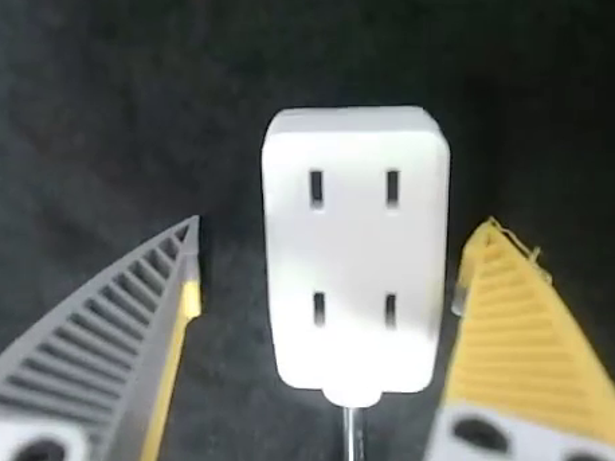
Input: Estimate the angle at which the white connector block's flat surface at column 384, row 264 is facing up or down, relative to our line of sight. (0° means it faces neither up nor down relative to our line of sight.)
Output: 28° down
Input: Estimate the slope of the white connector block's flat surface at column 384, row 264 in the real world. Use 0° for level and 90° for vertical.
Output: 1°
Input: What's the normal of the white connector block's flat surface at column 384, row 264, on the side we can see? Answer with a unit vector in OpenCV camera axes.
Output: x=-0.11, y=0.42, z=-0.90
